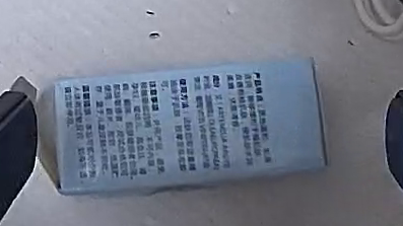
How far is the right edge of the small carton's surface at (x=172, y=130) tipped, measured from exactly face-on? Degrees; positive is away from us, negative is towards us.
1

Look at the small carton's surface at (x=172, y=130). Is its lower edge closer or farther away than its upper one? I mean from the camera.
Closer.

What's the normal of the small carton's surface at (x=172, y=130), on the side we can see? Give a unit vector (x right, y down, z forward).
(0.05, -0.17, -0.98)

